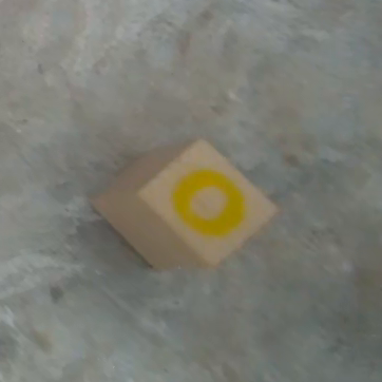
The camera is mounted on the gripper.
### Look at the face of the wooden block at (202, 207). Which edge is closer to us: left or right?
Left

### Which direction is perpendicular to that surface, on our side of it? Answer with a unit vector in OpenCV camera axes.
x=0.52, y=-0.15, z=-0.84

